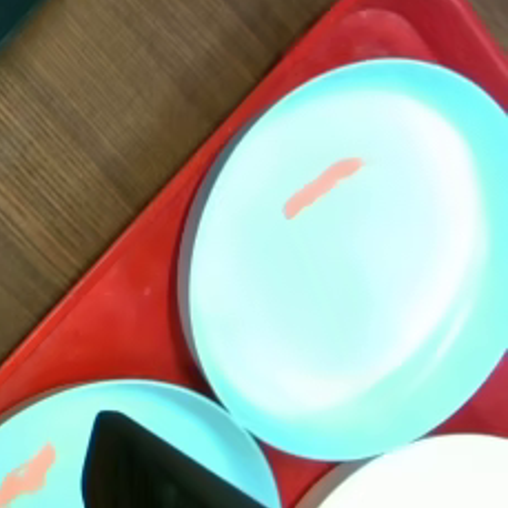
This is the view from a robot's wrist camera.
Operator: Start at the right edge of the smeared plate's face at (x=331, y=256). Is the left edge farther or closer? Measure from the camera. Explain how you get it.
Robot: Normal (right, down, forward): (0.65, 0.19, -0.73)
Result: closer
